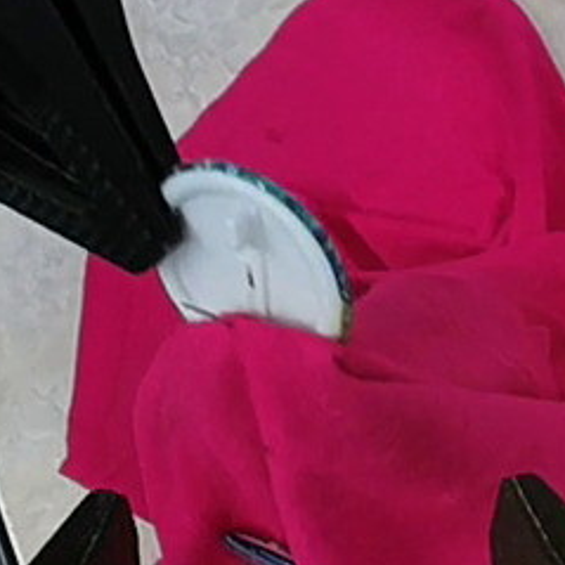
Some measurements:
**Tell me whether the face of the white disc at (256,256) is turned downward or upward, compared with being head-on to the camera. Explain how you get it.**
Normal (right, down, forward): x=-0.53, y=0.56, z=-0.64
Result: downward

